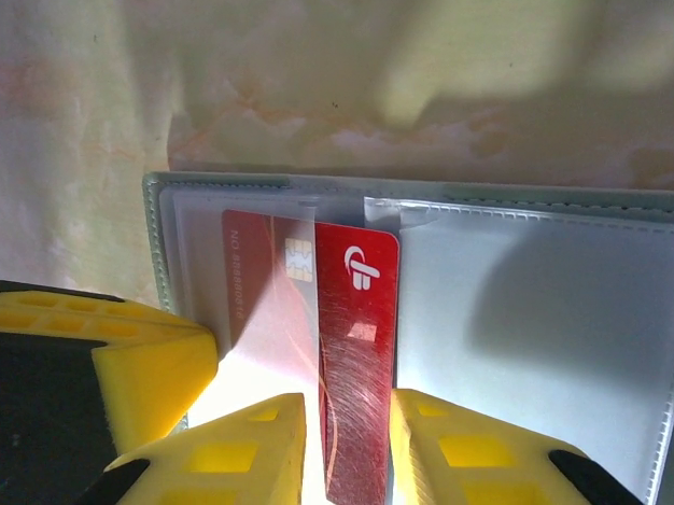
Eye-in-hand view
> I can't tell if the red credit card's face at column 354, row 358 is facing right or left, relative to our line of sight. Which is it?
left
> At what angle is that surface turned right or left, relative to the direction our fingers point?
32 deg left
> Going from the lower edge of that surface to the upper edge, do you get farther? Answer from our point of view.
no
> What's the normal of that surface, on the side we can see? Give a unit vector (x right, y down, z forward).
[-0.53, 0.27, -0.81]
